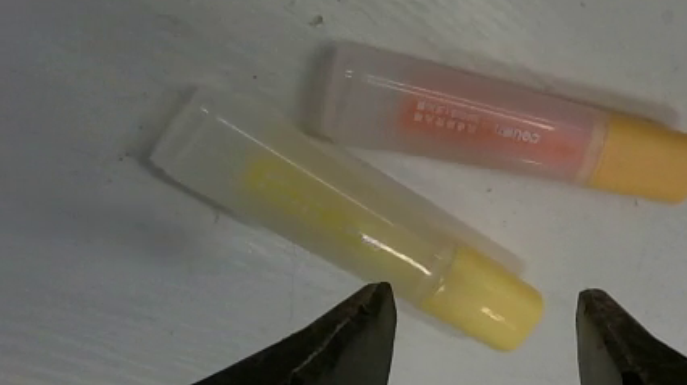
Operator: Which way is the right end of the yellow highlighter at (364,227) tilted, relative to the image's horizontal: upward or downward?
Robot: Down
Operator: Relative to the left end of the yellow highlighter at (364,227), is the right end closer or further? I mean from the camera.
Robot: Further
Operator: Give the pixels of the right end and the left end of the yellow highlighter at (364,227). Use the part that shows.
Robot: (533,328) and (176,115)
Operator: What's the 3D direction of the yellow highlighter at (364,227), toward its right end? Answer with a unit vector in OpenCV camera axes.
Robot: [0.81, 0.51, 0.27]
